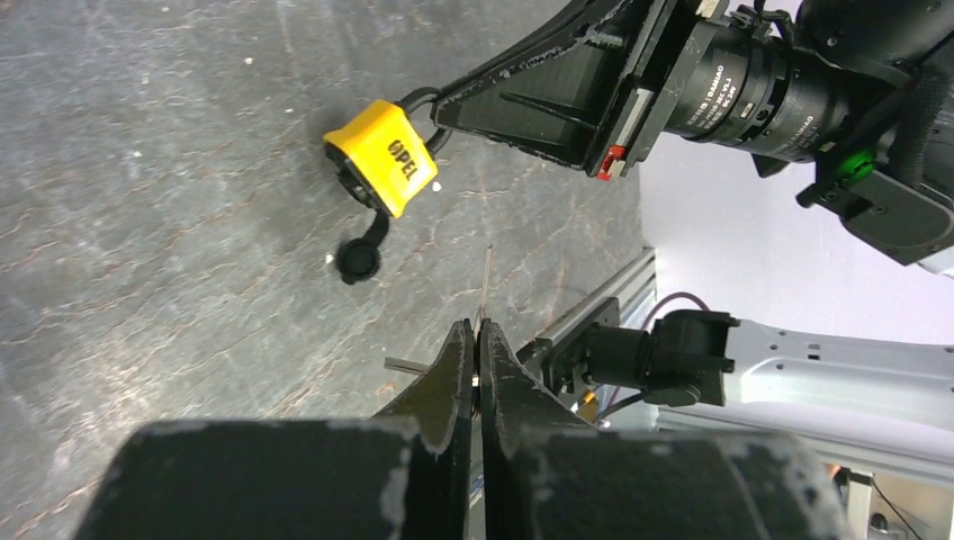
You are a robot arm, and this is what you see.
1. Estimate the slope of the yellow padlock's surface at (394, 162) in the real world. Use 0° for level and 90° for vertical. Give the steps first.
Normal (right, down, forward): (0.64, 0.31, -0.70)
Up: (0.82, 0.04, -0.56)
Result: 20 degrees
